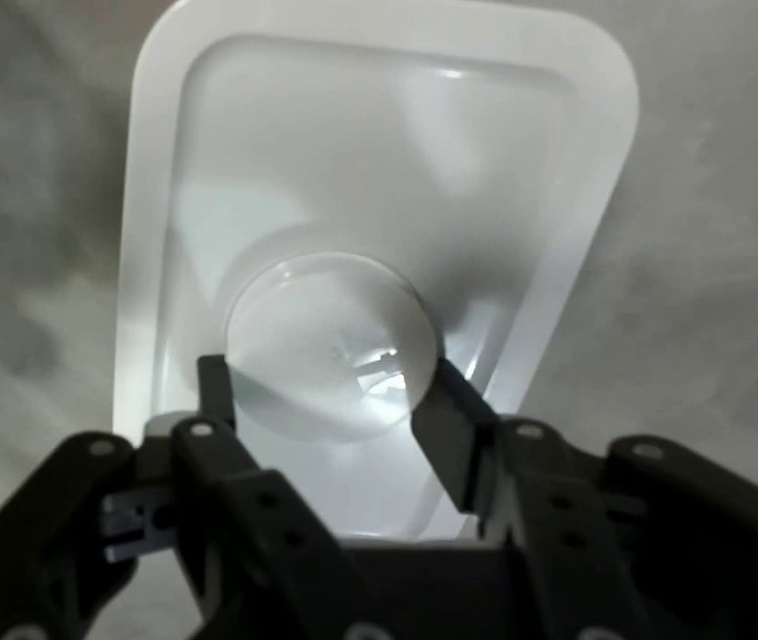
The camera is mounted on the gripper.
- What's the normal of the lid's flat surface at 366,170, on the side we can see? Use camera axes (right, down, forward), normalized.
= [0.14, 0.52, -0.84]
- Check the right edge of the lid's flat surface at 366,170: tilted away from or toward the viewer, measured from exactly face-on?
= Away.
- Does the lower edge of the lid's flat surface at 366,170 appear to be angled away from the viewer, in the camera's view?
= Yes.
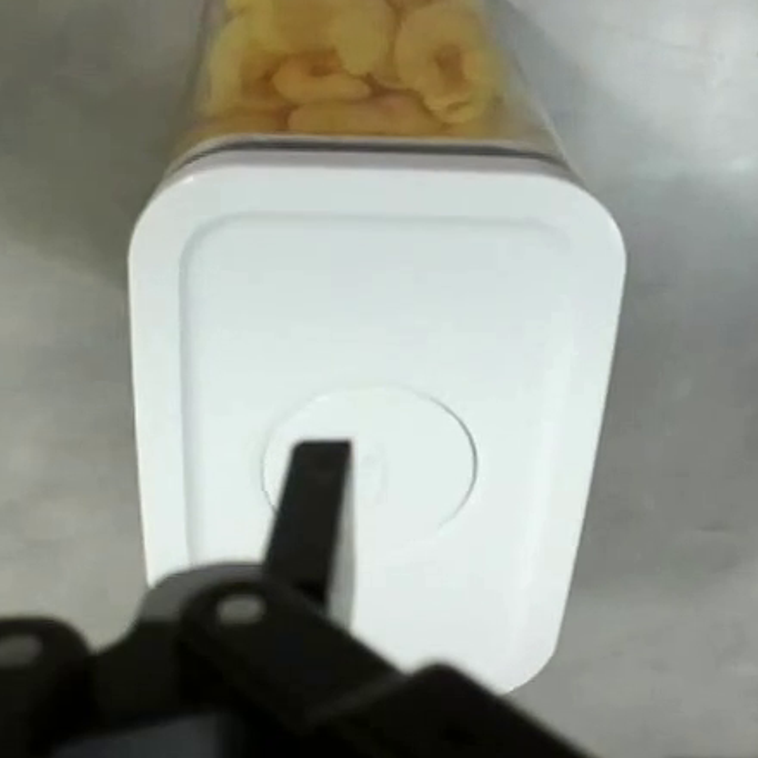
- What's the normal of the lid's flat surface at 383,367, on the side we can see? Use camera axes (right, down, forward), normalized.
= [0.05, 0.59, -0.81]
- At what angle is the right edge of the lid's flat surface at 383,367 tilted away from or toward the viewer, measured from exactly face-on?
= 4° away.
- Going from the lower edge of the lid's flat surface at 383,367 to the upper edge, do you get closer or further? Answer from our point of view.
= Closer.
